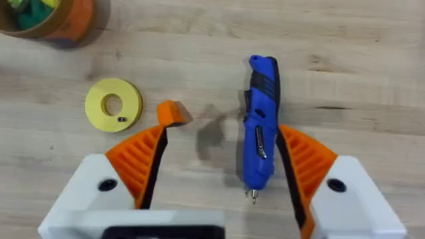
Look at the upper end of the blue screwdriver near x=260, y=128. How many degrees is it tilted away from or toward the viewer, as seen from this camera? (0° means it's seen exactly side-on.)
1 degree away
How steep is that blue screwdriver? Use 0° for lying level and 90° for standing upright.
2 degrees
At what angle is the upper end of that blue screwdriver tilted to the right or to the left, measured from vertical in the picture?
5 degrees right
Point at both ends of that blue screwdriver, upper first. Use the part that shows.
x=266, y=55 and x=254, y=203
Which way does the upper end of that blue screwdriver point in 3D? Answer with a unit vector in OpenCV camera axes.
x=0.09, y=-1.00, z=0.03
